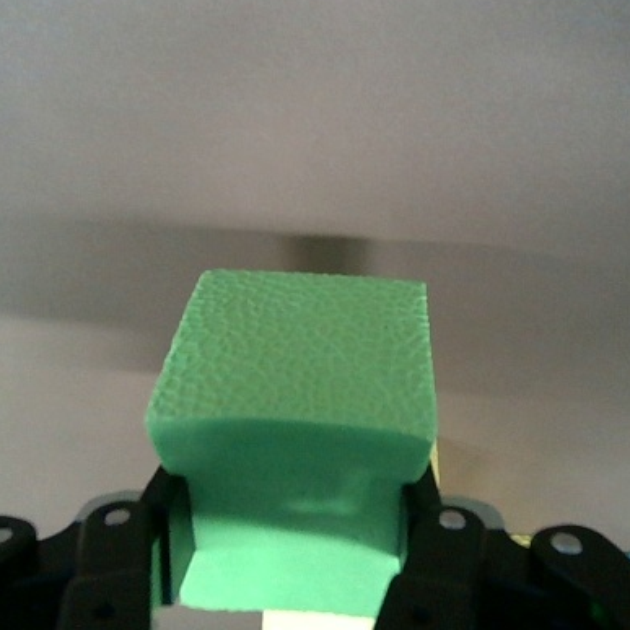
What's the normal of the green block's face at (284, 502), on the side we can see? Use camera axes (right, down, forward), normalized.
(-0.07, 0.50, -0.86)
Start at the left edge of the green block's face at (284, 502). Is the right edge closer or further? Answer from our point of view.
closer
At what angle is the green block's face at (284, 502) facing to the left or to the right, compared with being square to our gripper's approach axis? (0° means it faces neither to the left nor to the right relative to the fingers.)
left by 2°
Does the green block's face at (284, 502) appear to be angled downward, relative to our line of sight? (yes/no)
yes
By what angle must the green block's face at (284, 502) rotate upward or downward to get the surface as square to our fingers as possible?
turn it up by 19°
